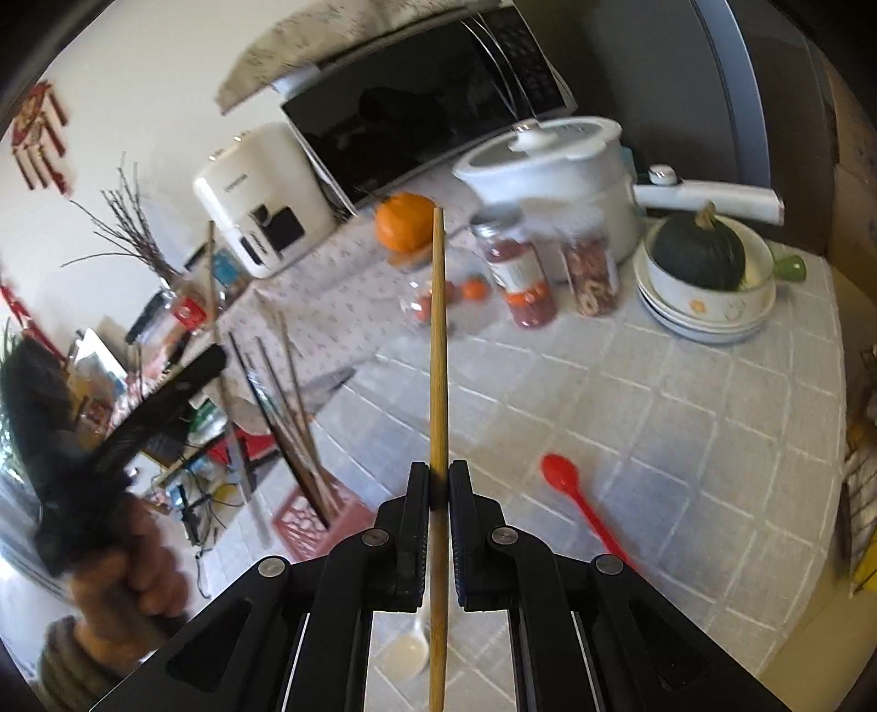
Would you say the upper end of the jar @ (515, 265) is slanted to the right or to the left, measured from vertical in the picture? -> to the left
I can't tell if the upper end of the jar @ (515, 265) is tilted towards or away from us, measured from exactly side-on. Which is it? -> towards us
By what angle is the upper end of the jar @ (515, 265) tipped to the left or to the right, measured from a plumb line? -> to the left by 1 degree
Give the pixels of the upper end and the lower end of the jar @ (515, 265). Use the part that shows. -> (487, 204) and (541, 326)
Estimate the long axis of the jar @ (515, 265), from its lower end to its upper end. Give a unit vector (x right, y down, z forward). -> (-0.47, -0.69, -0.55)
